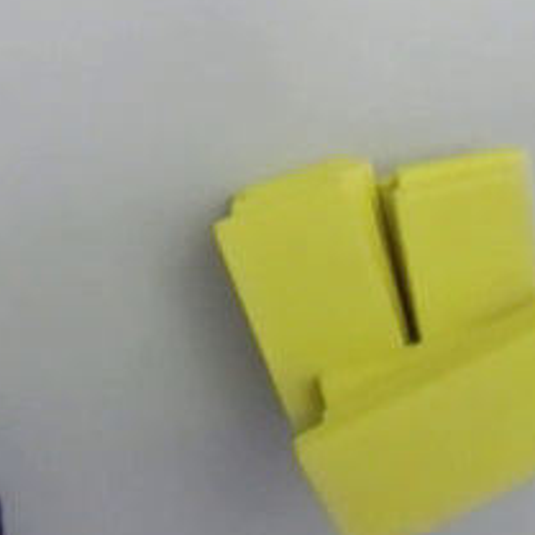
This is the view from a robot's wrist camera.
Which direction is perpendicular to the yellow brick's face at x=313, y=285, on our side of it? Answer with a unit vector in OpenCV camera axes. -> x=0.03, y=0.16, z=-0.99
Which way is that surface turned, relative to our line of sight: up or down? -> Down.
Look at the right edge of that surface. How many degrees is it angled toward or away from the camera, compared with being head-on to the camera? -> Away by 4 degrees.
